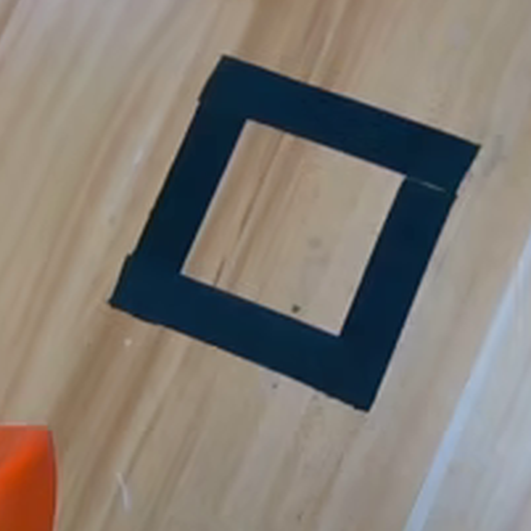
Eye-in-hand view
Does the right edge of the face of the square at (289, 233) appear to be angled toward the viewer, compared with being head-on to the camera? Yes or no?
Yes
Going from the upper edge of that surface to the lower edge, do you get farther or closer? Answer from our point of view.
Closer
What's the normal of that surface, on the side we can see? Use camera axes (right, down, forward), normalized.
x=-0.21, y=-0.27, z=-0.94
